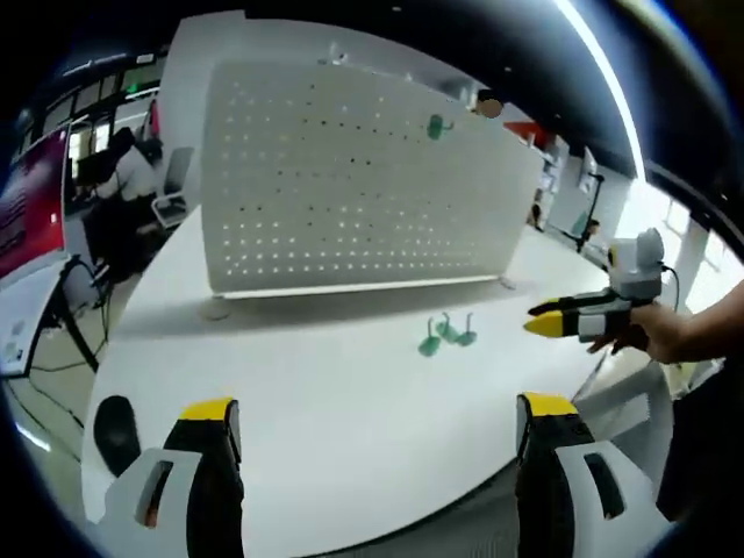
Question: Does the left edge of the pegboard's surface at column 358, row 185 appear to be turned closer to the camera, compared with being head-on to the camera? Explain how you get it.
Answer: Normal (right, down, forward): (0.38, 0.52, -0.76)
Result: yes

